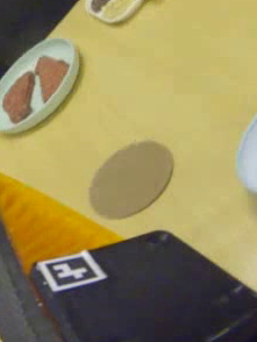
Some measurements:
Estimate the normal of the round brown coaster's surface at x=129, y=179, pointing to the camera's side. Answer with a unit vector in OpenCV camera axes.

x=-0.47, y=-0.45, z=-0.76

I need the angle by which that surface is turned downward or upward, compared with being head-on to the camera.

29 degrees upward

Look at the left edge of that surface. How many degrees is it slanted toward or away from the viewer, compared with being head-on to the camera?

31 degrees away from the viewer

